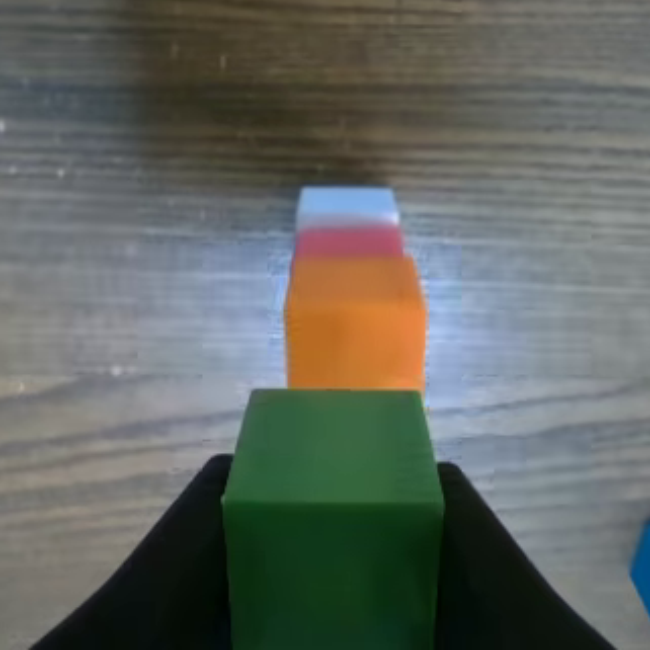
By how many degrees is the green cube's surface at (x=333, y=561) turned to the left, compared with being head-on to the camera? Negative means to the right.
1
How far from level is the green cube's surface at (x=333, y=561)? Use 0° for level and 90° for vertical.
7 deg
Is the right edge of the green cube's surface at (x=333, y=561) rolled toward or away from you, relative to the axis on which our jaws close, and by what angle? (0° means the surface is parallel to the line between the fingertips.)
toward by 1 deg
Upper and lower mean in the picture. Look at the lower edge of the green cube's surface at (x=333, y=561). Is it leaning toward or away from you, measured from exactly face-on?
away
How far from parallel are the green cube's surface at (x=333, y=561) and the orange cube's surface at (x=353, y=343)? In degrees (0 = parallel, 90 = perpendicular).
4 deg
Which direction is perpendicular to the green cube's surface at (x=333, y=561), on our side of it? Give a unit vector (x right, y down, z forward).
[-0.03, 0.31, -0.95]
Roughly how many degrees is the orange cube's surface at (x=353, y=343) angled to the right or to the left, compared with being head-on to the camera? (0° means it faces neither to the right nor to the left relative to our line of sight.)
left by 1 deg
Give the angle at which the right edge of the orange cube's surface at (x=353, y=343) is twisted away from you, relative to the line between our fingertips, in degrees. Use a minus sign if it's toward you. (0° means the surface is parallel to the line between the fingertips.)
-2
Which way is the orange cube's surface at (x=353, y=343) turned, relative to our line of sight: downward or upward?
down
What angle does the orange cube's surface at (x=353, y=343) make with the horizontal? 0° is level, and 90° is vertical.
4 deg
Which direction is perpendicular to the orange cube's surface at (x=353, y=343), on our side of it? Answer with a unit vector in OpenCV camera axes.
[-0.06, 0.37, -0.93]
